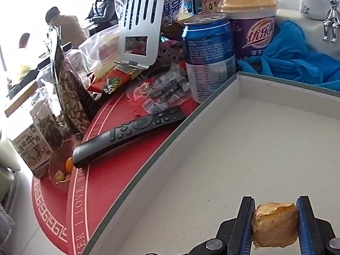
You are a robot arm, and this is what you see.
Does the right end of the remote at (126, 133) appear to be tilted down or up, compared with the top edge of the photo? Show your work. Ends: right (184, 109); left (71, 160)
Result: Up.
